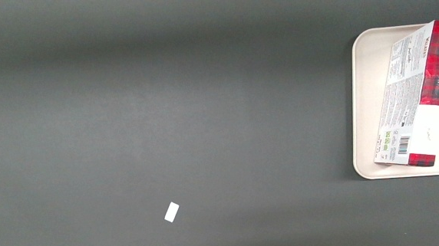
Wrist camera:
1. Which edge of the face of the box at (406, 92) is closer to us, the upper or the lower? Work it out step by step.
Normal (right, down, forward): x=-0.99, y=-0.10, z=-0.05
Result: Lower.
